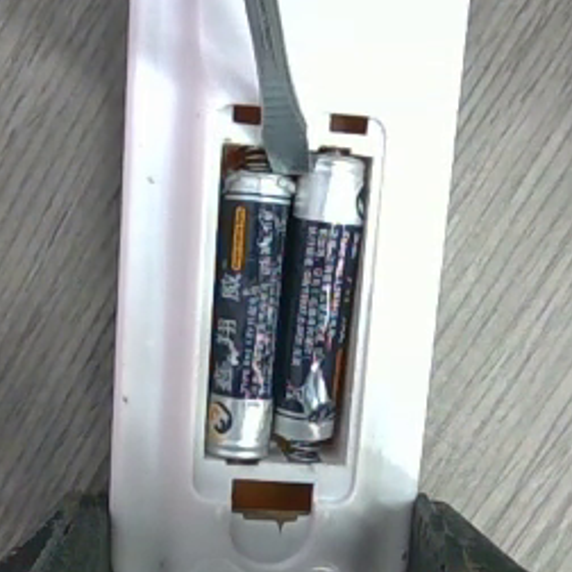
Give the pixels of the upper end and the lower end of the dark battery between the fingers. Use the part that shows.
x=336, y=153 and x=299, y=459

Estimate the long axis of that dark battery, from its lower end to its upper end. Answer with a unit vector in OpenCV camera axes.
[0.11, -0.99, -0.09]

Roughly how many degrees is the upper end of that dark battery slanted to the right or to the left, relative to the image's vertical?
7 degrees to the right

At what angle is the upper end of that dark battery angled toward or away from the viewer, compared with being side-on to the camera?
7 degrees toward the viewer

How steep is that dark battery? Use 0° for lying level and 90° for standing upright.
2 degrees

